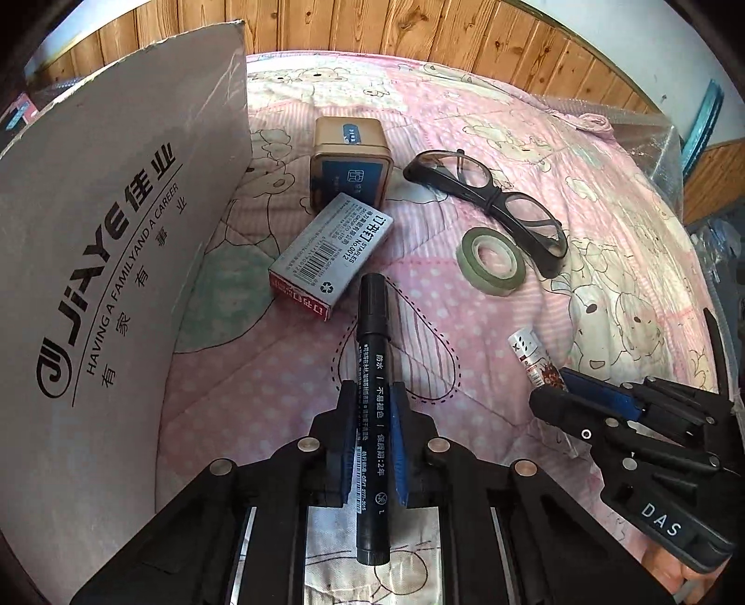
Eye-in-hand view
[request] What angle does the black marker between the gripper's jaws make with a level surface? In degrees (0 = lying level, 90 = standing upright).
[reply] 2 degrees.
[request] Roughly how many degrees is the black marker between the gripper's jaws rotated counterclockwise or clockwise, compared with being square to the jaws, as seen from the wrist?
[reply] 0 degrees.
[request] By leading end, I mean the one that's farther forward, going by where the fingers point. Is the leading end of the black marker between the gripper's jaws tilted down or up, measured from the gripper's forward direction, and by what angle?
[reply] Up by 47 degrees.
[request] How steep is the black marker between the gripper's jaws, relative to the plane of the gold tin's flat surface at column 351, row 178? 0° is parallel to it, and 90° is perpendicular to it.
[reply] 82 degrees.
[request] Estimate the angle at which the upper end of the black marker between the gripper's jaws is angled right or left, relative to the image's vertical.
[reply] 0 degrees.
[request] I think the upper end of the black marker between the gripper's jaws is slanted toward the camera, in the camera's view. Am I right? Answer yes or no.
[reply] No.
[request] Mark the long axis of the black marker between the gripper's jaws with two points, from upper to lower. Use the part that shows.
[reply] column 374, row 273 and column 373, row 566
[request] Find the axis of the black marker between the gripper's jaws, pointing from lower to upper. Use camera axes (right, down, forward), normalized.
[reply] x=0.00, y=-0.86, z=0.51
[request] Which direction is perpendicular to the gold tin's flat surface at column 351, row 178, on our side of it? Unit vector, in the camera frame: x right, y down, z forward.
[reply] x=0.13, y=0.86, z=-0.50
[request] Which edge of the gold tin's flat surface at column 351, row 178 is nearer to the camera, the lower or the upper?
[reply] The upper edge.
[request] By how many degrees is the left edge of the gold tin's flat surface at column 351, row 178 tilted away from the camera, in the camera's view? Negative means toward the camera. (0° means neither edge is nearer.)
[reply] -5
